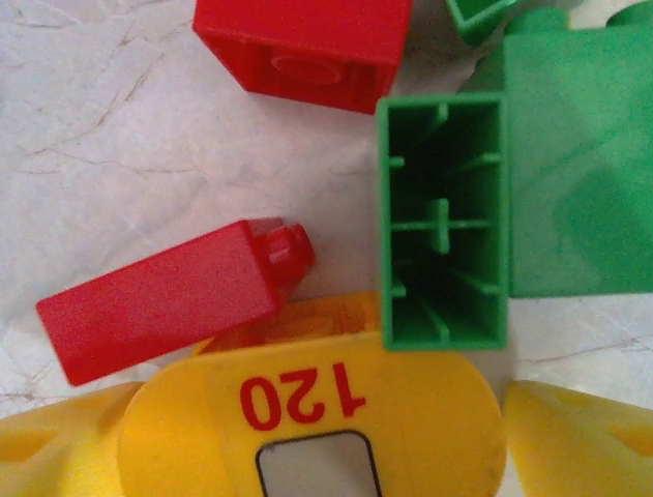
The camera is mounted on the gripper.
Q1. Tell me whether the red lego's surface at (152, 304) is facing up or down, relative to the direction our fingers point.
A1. Up

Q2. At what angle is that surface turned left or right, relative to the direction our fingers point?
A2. Left by 3 degrees

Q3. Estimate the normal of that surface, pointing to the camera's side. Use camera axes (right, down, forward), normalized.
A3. x=-0.05, y=0.06, z=-1.00

